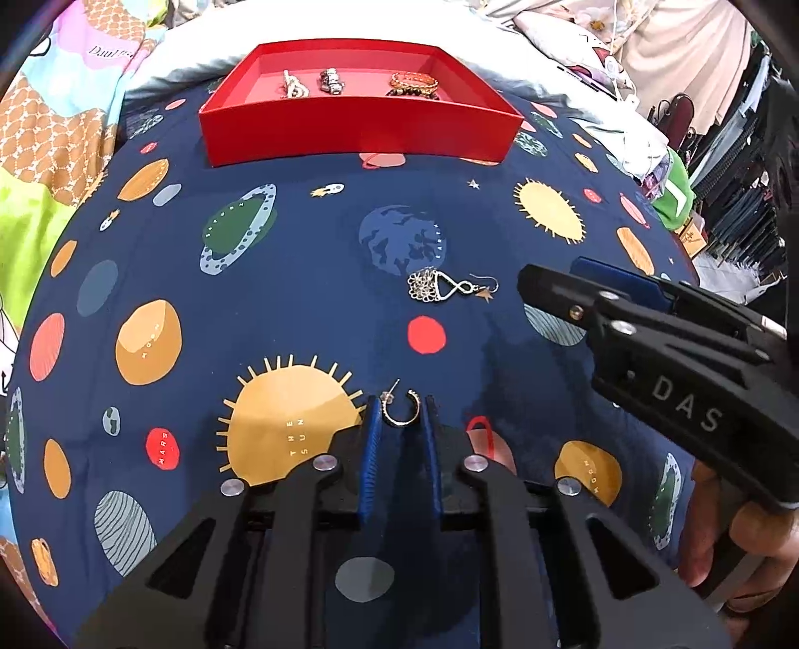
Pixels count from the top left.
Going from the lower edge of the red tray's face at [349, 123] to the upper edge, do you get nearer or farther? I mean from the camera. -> Nearer
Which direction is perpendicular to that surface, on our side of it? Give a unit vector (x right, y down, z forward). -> [0.19, 0.91, -0.38]
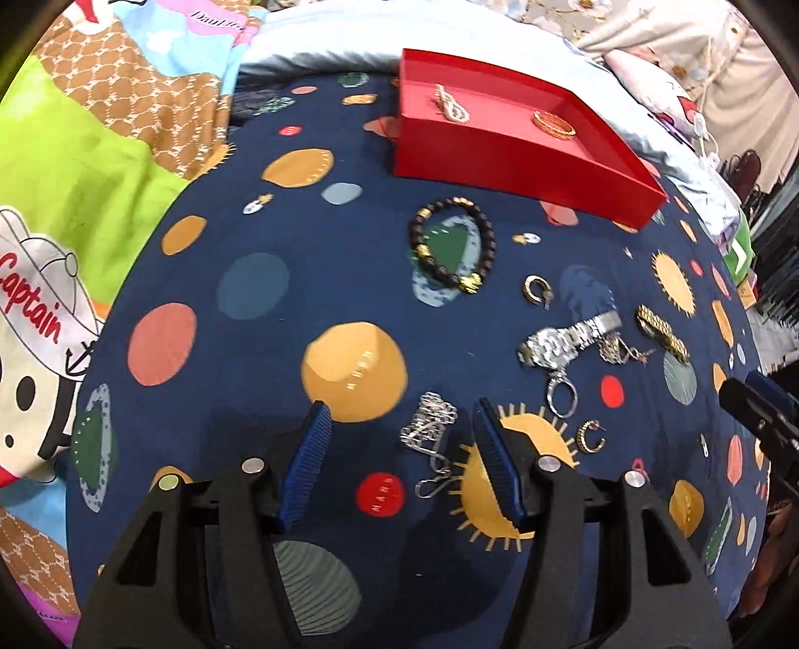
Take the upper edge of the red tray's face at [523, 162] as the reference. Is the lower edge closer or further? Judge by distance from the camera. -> Further
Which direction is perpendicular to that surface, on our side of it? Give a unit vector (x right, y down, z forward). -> [0.00, 0.90, -0.43]
